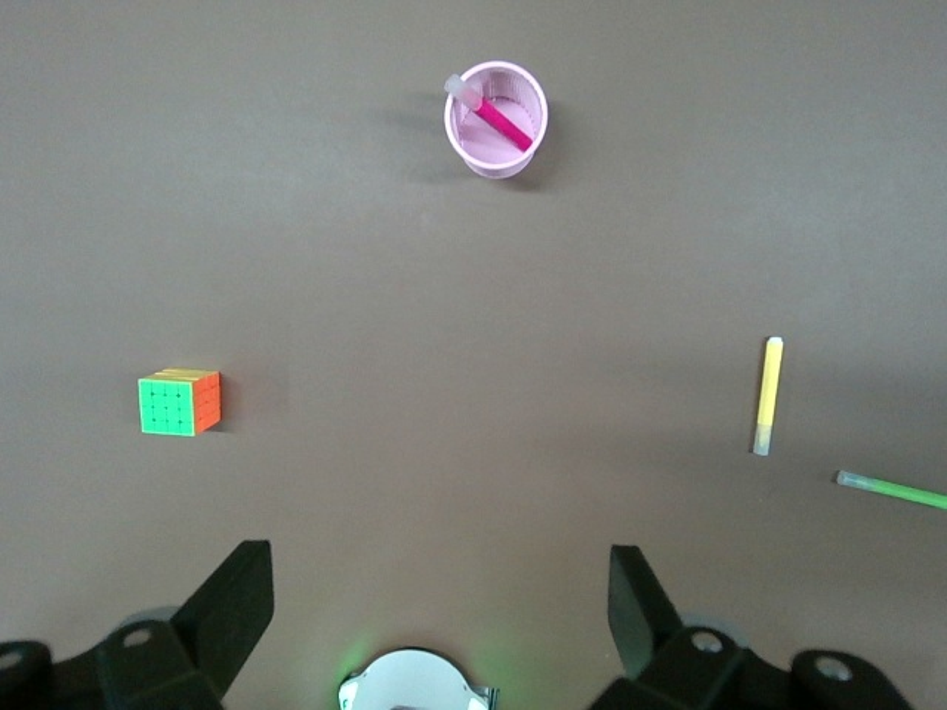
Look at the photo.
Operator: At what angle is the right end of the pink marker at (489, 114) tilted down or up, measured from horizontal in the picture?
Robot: down by 39°
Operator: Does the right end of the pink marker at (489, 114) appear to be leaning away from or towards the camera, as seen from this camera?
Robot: away
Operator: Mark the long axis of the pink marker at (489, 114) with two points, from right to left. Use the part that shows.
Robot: (529, 147) and (448, 79)
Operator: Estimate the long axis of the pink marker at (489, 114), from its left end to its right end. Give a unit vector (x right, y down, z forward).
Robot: [0.60, 0.15, 0.78]
